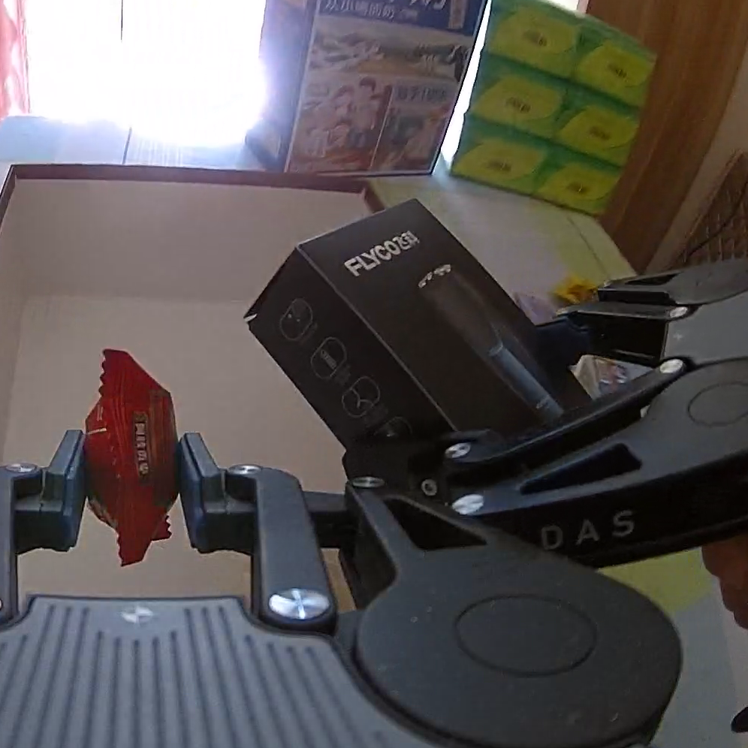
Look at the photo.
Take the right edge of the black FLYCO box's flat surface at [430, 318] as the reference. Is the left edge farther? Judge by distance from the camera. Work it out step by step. Normal (right, down, forward): x=0.45, y=-0.48, z=-0.75
Result: no
